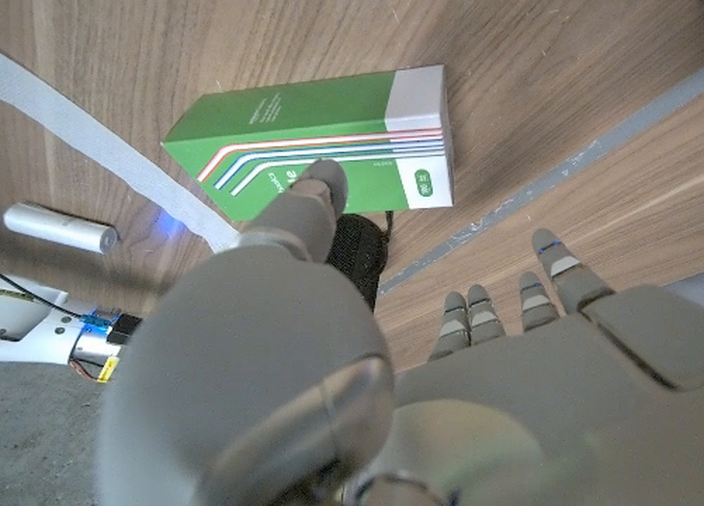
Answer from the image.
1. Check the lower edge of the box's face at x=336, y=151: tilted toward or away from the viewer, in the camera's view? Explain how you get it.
Normal (right, down, forward): (-0.19, 0.80, -0.57)
Result: away
